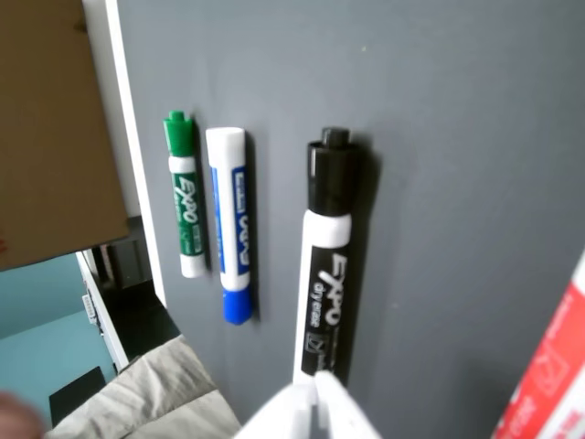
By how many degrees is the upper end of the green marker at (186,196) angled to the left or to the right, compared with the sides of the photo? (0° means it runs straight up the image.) 7° to the left
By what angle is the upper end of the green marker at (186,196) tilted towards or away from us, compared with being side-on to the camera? 20° towards us
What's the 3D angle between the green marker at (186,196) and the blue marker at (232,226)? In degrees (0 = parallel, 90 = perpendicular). 1°
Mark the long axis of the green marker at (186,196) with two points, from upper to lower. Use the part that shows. (176,111) and (195,277)
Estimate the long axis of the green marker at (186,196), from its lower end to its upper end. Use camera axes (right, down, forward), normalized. x=0.03, y=-0.92, z=-0.40
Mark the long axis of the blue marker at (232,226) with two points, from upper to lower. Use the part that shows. (225,127) and (237,324)
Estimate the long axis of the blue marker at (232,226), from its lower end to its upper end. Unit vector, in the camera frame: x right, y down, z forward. x=0.02, y=-0.92, z=-0.39
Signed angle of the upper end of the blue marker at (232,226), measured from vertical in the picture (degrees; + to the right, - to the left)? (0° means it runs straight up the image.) -3
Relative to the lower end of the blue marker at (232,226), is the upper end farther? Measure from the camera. no
